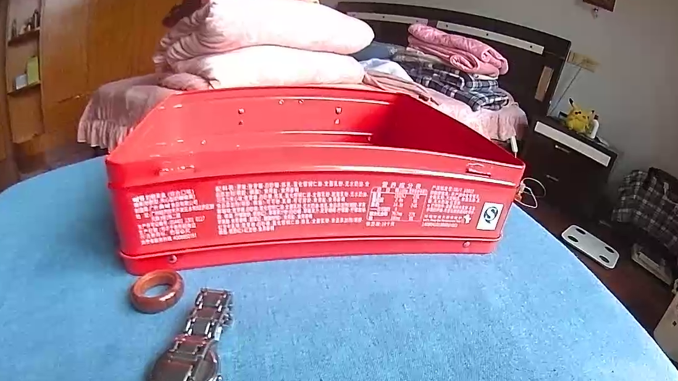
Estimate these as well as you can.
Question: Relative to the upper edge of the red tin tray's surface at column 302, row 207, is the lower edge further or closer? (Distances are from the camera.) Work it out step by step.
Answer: Normal (right, down, forward): x=0.23, y=0.40, z=-0.89
Result: Further

